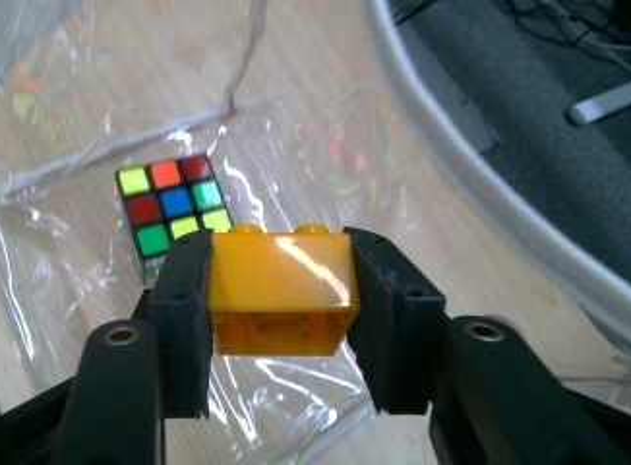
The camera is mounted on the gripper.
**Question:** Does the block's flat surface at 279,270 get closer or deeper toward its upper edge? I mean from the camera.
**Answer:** Deeper

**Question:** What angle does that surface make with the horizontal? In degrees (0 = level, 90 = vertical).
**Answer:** 19 degrees

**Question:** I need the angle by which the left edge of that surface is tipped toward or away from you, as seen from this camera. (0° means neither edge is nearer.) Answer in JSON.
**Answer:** {"direction": "toward", "degrees": 4}

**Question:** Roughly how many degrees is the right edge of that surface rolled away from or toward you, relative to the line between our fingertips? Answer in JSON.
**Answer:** {"direction": "toward", "degrees": 1}

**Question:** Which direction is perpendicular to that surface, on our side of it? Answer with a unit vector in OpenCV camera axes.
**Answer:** x=0.12, y=-0.55, z=-0.82

